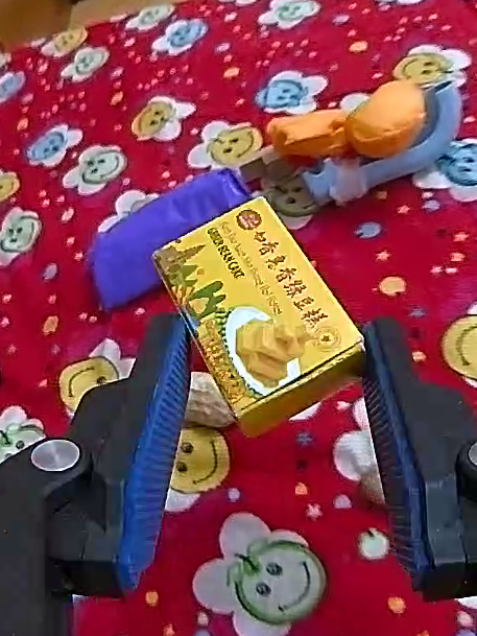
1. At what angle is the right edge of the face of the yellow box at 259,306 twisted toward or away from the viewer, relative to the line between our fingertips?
Toward the viewer by 5 degrees.
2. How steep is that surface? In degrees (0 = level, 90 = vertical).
14 degrees.
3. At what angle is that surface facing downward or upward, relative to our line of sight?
Upward by 29 degrees.
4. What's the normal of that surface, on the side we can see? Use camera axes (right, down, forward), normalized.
x=-0.14, y=-0.46, z=-0.88
